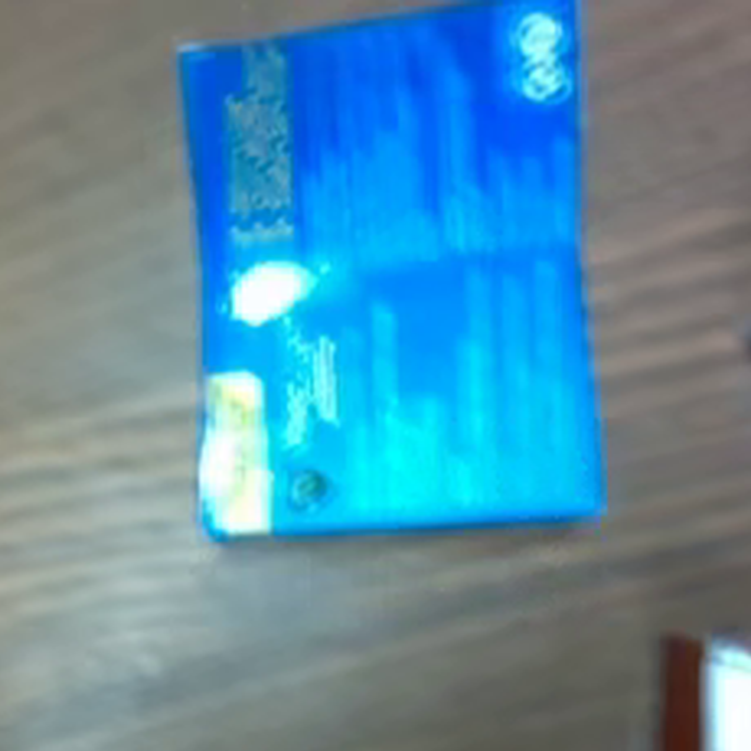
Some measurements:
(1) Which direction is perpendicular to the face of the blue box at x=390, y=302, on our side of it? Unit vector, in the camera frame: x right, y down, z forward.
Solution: [0.06, -0.18, -0.98]
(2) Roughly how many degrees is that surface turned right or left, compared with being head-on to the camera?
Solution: 4 degrees right
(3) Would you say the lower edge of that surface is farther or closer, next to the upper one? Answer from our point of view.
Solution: closer
